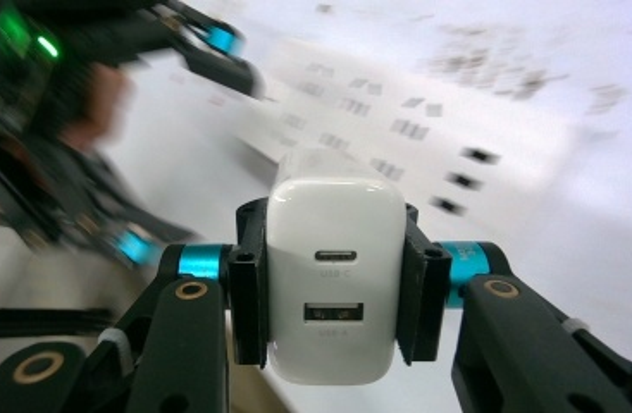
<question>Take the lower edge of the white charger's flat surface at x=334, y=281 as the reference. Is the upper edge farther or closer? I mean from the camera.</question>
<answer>Closer</answer>
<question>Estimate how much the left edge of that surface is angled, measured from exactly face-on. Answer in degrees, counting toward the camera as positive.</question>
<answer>7</answer>
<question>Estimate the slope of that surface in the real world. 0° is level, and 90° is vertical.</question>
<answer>48°</answer>
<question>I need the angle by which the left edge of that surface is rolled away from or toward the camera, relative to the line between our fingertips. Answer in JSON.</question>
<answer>{"direction": "away", "degrees": 1}</answer>
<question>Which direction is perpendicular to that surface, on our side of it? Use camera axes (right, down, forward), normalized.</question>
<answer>(0.06, 0.25, -0.97)</answer>
